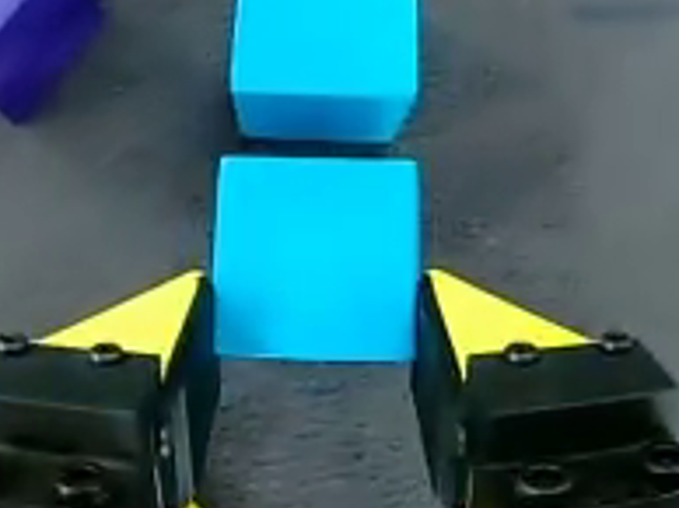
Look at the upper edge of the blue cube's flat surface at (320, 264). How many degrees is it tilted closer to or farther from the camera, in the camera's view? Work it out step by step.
Normal (right, down, forward): x=0.03, y=-0.03, z=-1.00
Result: Farther from the camera by 1 deg.
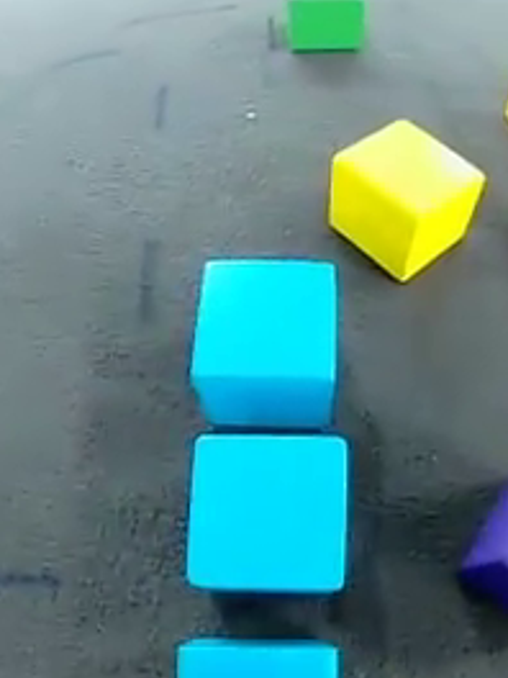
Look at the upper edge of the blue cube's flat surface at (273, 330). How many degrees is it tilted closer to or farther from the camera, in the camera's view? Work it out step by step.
Normal (right, down, forward): x=-0.07, y=-0.49, z=-0.87
Result: Farther from the camera by 30 deg.
